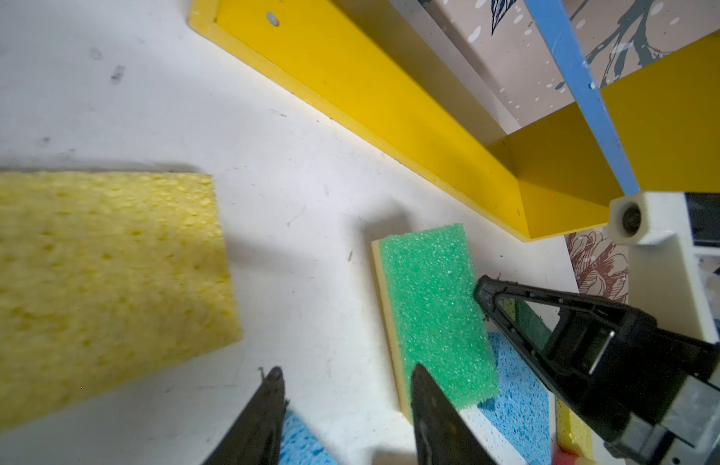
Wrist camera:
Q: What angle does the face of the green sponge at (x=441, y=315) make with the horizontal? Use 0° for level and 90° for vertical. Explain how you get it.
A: Normal (right, down, forward): (0.32, -0.13, -0.94)
Up: (0.66, -0.25, -0.71)
Result: 25°
